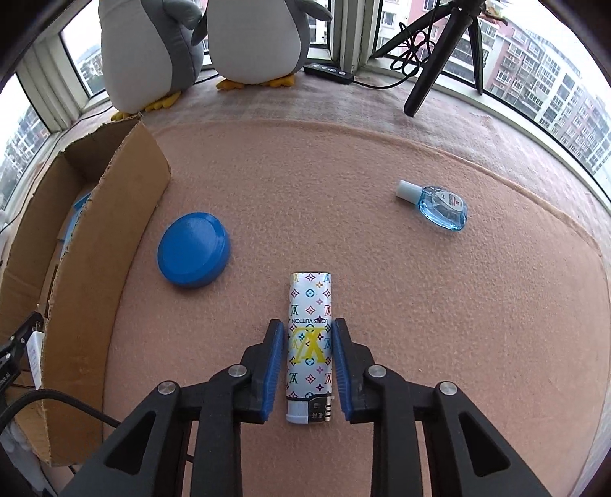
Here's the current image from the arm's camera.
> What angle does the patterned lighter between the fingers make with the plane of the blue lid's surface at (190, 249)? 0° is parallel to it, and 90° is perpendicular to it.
1 degree
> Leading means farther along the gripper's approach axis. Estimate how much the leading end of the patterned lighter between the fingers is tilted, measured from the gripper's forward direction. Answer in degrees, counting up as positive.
54
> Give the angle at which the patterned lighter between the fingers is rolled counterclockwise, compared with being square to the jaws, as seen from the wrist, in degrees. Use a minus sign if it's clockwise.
-1
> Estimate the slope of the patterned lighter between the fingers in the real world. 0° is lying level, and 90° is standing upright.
0 degrees
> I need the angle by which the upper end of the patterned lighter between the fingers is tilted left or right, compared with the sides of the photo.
right by 1 degree
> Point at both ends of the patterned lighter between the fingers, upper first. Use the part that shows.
(310, 272) and (307, 423)
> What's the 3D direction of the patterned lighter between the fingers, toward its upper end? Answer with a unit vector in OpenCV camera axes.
[0.02, -0.90, 0.43]
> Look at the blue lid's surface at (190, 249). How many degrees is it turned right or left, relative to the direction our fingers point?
right by 1 degree
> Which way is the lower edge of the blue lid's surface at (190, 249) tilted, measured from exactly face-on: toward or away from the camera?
toward
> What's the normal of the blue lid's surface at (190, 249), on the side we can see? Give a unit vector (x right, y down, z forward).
[0.01, -0.42, -0.91]
